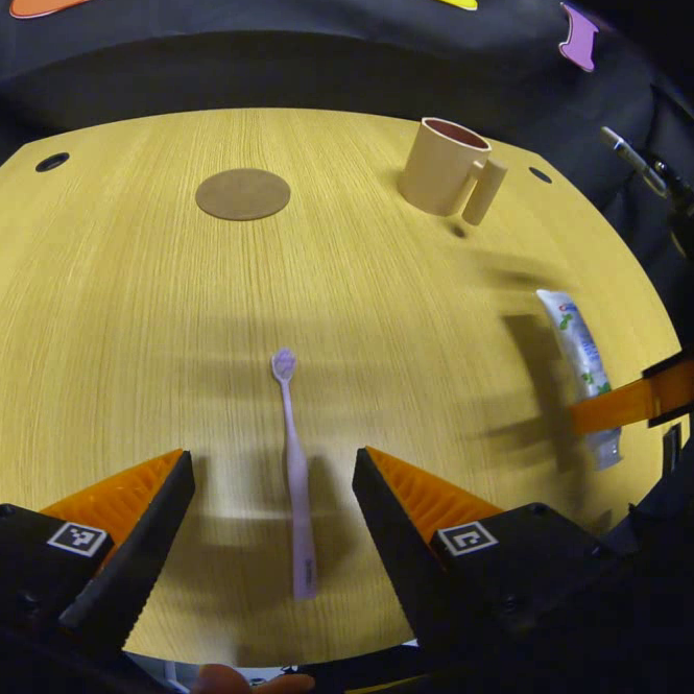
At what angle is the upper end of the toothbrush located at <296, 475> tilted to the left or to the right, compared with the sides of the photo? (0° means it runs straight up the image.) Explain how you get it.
Ends: upper <281, 347>; lower <310, 599>
Result: 6° left
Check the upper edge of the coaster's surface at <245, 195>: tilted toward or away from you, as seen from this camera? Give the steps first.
Normal (right, down, forward): (0.24, -0.41, -0.88)
Result: away
